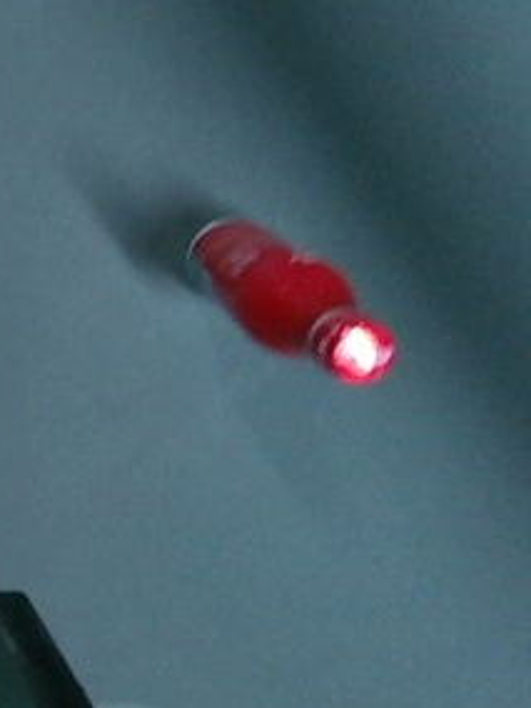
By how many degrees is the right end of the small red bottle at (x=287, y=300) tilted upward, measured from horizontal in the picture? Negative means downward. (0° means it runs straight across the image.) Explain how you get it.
Ends: right (x=386, y=371); left (x=196, y=234)
Result: -36

